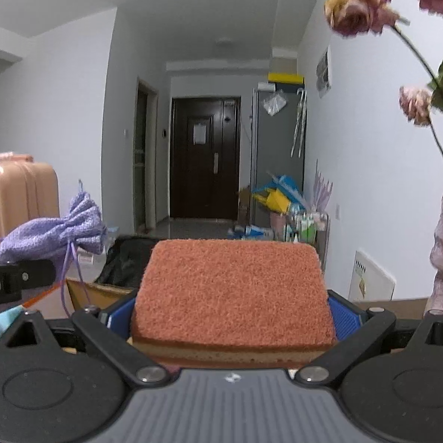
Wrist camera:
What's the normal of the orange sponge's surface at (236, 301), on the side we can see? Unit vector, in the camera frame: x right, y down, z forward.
x=0.03, y=-0.79, z=-0.61
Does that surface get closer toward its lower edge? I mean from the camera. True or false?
True.
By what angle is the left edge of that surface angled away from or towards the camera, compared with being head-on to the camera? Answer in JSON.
{"direction": "towards", "degrees": 5}
